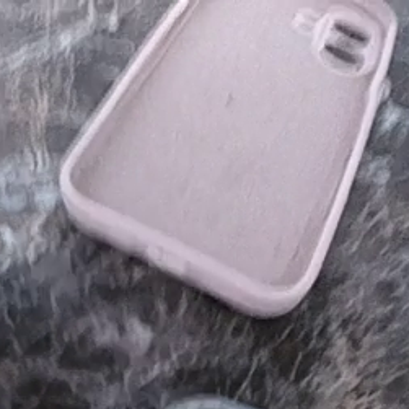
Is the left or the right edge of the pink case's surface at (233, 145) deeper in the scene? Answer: the right edge
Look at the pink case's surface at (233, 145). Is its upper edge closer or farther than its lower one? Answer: farther
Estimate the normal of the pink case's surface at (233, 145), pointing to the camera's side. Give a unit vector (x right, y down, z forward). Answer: x=0.16, y=-0.55, z=-0.82
